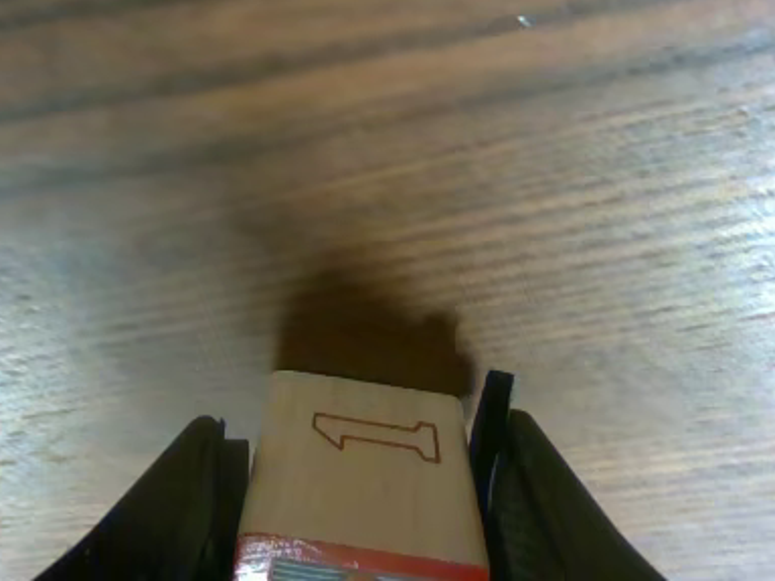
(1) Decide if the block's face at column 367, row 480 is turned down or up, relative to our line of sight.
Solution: up
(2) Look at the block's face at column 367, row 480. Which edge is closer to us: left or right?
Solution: the left edge
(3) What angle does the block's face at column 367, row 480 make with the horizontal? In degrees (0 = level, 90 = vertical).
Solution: 90 degrees
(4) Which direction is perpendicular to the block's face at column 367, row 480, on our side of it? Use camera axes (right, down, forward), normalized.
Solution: x=0.15, y=-0.85, z=-0.51
